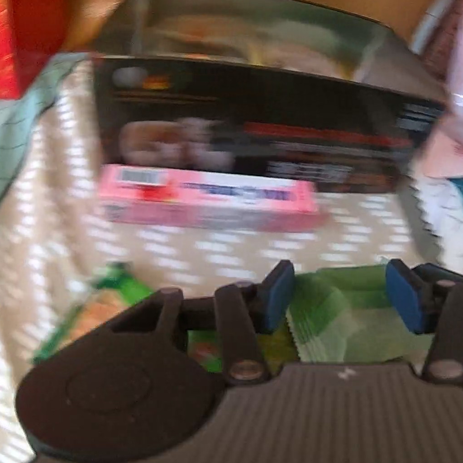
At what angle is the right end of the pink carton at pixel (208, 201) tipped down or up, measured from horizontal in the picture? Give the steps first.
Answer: Ends: right (320, 209); left (99, 191)
Result: 5 degrees down
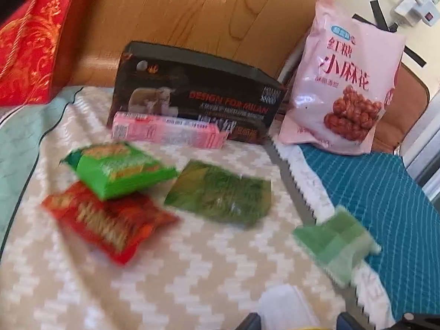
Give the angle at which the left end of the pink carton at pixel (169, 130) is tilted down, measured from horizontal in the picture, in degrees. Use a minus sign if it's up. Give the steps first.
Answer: Ends: left (112, 126); right (227, 138)
Result: -6
